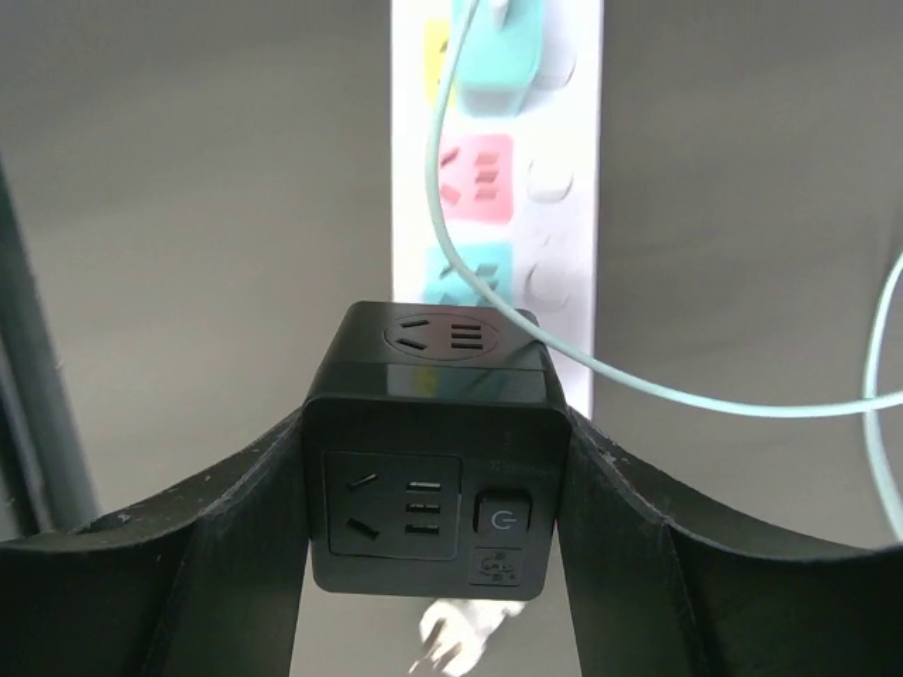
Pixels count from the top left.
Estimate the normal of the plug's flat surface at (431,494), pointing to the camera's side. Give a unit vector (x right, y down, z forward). [-0.01, 0.36, -0.93]
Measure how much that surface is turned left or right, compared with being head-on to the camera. left by 3 degrees
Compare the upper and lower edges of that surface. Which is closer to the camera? the upper edge
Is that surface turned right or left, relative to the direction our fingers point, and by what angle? left by 1 degree
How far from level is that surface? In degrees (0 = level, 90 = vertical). 14 degrees
